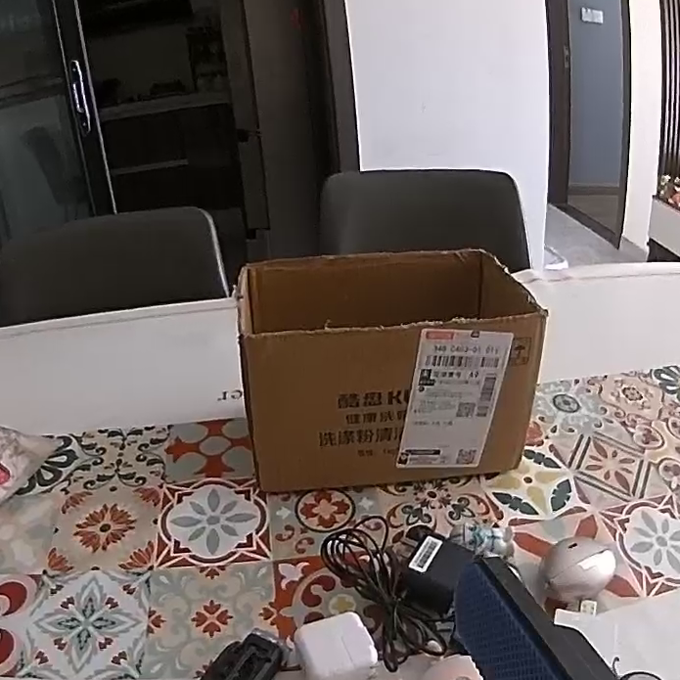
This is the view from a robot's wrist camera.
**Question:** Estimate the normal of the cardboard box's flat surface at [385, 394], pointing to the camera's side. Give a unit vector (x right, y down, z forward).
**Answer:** (0.13, 0.47, -0.87)

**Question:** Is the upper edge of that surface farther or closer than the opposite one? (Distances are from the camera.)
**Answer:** Closer

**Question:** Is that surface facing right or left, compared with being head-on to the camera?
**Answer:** Right

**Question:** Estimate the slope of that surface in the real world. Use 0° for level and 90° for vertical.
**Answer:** 89°

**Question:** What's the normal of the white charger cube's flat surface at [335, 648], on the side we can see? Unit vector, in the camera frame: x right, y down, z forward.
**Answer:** (-0.02, -0.87, -0.49)

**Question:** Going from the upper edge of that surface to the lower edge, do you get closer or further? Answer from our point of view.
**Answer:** Closer

